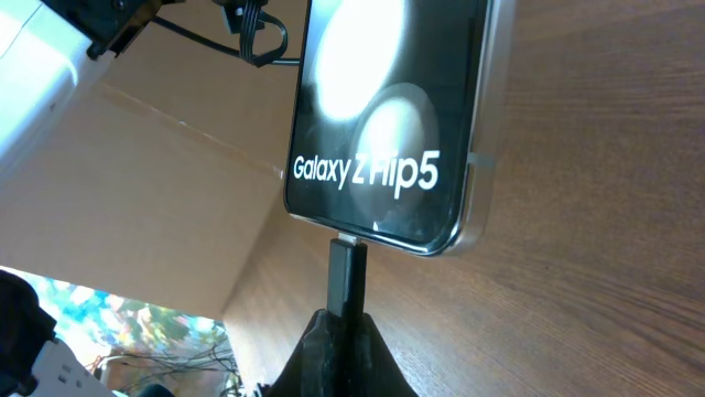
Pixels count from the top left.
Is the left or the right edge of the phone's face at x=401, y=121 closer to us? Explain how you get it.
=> Normal (right, down, forward): [-0.76, -0.11, -0.64]
Result: The right edge.
